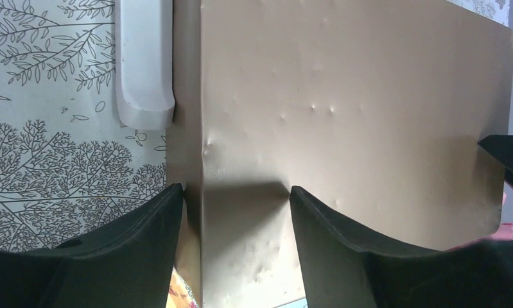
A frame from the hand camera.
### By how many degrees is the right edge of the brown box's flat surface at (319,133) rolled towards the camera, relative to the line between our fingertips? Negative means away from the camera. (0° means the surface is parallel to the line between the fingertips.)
-27

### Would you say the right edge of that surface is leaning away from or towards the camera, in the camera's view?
Away.

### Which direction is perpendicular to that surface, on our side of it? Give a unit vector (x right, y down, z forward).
x=0.50, y=0.03, z=-0.87

